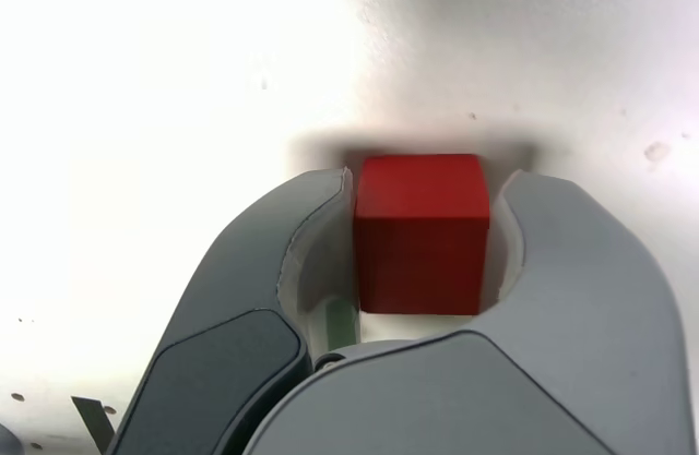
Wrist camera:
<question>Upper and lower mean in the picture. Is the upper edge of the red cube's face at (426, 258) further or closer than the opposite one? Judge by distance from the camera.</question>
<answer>Closer.</answer>
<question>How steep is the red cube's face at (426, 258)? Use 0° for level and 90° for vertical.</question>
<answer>7°.</answer>
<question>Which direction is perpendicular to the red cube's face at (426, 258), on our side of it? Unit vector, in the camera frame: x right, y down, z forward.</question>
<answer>[-0.12, 0.48, -0.87]</answer>
